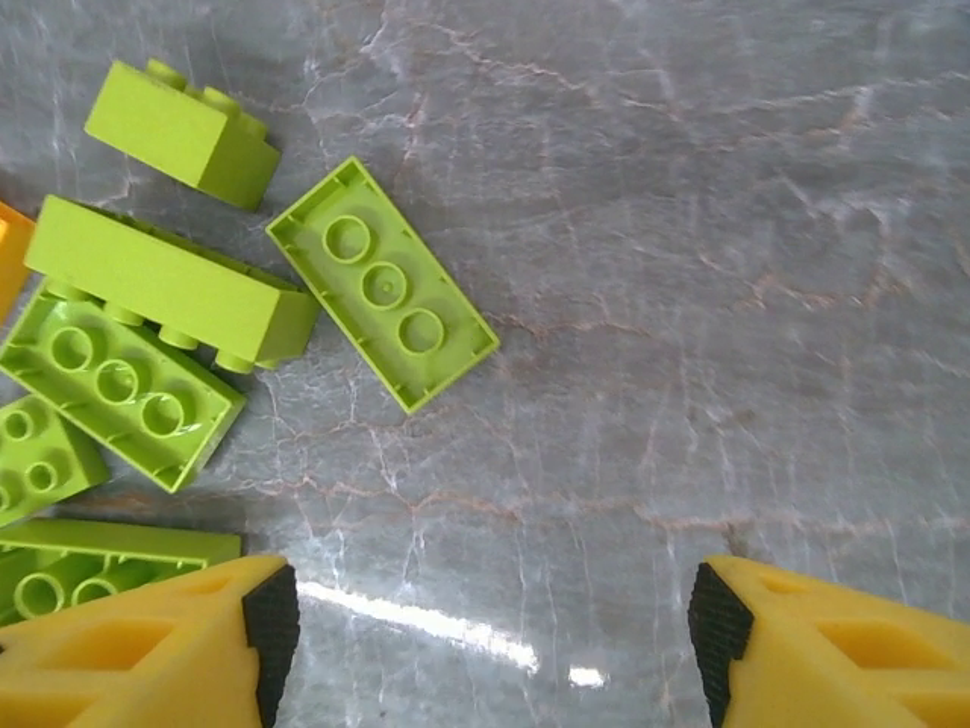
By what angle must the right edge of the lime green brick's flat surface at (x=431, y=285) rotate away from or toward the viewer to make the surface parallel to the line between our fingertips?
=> turn it away from the viewer by 3 degrees
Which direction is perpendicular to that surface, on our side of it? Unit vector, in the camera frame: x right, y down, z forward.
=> [-0.07, 0.05, -1.00]
